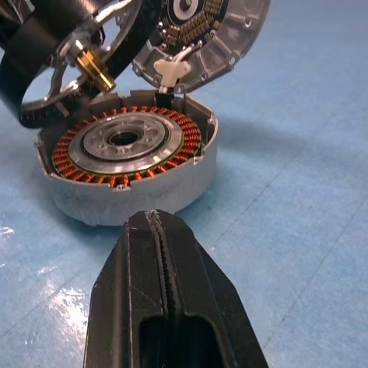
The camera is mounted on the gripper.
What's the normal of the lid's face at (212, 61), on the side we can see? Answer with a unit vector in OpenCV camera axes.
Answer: (-0.51, 0.17, -0.85)
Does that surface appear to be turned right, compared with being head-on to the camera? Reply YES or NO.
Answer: NO
